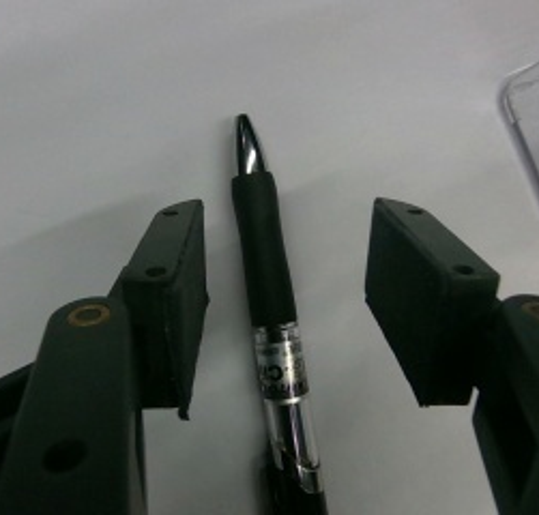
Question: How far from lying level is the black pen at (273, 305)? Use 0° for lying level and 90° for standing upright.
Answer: 0°

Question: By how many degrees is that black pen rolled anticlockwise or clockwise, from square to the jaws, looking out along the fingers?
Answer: 10° anticlockwise

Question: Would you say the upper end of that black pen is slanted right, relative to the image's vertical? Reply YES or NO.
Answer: NO

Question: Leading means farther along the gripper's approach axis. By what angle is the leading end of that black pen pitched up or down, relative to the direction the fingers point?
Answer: 69° up

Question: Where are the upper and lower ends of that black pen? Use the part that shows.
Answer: (243, 114) and (305, 514)

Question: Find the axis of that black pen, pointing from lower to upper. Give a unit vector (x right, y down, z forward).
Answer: [-0.15, -0.99, 0.04]

